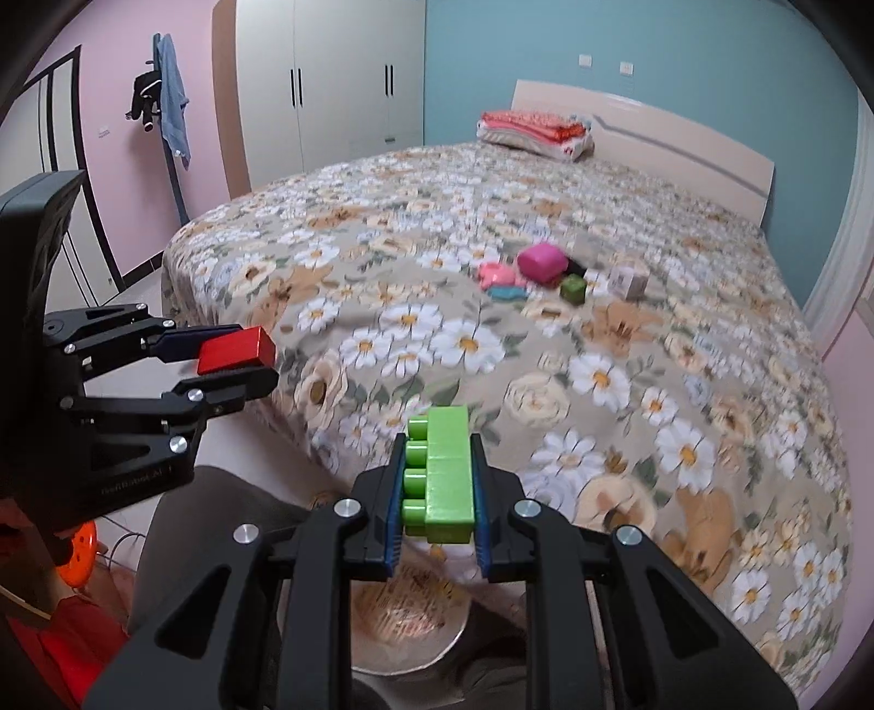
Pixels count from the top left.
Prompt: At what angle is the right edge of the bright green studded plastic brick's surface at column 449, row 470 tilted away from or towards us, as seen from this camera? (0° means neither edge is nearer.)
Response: 3 deg towards us

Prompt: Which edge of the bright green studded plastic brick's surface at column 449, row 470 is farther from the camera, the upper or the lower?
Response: The upper edge

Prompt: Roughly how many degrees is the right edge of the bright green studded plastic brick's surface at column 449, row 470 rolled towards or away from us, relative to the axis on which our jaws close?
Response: 4 deg towards us

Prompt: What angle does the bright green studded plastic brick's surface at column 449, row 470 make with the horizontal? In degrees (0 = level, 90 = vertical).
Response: 6 deg

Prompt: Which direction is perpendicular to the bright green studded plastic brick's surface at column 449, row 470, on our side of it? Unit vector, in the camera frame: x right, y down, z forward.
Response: (-0.08, -0.77, -0.63)

